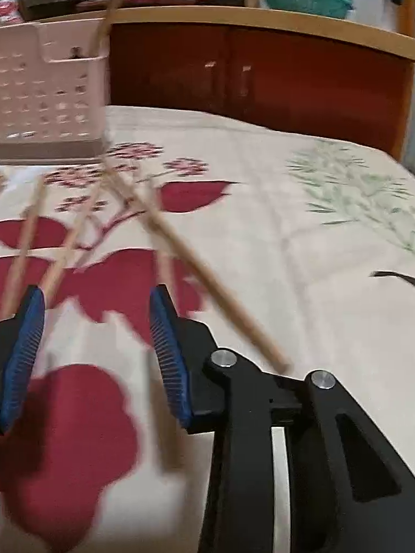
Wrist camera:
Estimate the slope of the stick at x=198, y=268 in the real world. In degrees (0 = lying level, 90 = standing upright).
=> 1°
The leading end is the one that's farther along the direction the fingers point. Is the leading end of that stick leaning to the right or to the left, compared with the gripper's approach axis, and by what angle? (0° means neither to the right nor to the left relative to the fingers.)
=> to the left by 18°
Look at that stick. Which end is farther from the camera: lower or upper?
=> the upper end
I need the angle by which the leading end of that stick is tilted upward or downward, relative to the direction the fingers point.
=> upward by 14°
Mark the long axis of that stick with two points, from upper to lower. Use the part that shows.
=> x=105, y=167 and x=286, y=370
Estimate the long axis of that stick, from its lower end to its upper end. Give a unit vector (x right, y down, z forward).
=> (-0.54, -0.59, 0.60)
